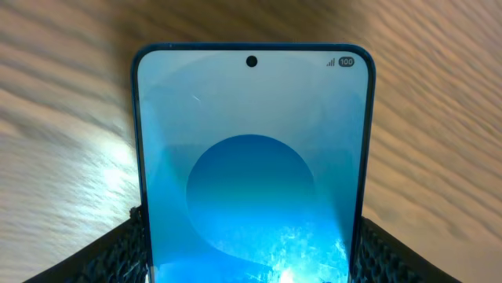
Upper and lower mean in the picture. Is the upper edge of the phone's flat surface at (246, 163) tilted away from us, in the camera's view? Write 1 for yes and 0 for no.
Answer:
0
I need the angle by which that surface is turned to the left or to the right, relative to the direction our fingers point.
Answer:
1 degree to the right.
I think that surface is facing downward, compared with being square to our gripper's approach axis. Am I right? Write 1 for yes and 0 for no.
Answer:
0
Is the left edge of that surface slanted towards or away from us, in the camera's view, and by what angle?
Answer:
0 degrees.
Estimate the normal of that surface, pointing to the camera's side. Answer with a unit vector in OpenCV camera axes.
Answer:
[0.01, 0.20, -0.98]
